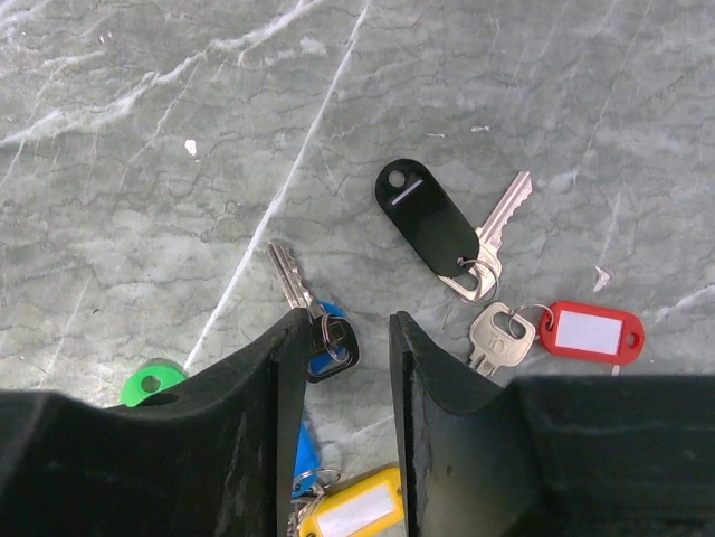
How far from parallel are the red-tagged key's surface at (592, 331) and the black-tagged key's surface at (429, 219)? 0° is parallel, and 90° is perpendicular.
7 degrees
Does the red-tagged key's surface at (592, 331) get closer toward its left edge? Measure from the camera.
yes
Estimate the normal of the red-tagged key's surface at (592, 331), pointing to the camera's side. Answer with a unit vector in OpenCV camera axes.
[0.18, 0.07, -0.98]
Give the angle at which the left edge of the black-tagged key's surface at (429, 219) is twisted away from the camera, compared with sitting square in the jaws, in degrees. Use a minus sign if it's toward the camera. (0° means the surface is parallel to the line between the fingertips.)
-5
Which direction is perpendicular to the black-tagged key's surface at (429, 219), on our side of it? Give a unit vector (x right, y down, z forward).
[0.06, 0.09, -0.99]
